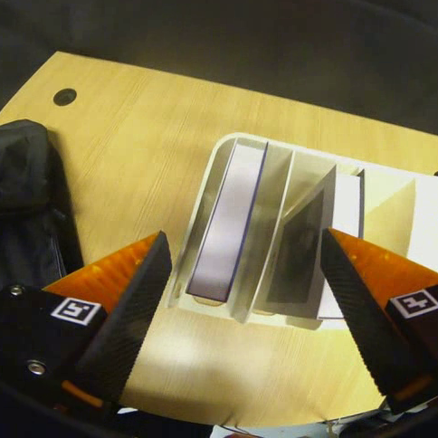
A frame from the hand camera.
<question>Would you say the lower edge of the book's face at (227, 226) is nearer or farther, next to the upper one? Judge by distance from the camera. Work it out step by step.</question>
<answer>Normal (right, down, forward): (0.12, -0.25, -0.96)
Result: Nearer.</answer>
